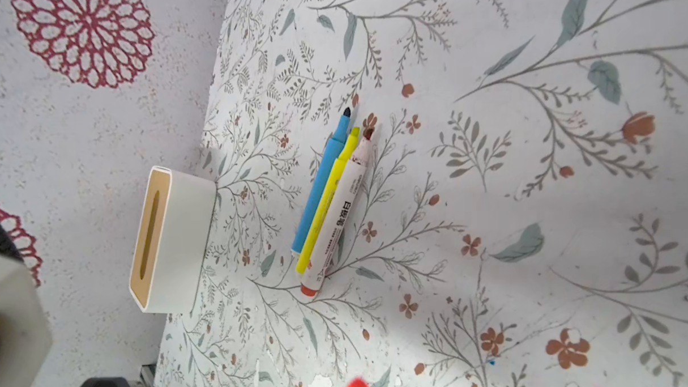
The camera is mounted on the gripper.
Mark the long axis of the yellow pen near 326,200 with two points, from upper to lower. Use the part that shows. 355,126 and 298,272
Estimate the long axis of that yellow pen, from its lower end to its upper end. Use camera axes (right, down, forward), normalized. (0.40, -0.91, -0.09)
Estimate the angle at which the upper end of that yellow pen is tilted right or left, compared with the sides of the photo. 22° right
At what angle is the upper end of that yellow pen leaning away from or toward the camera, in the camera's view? 7° toward
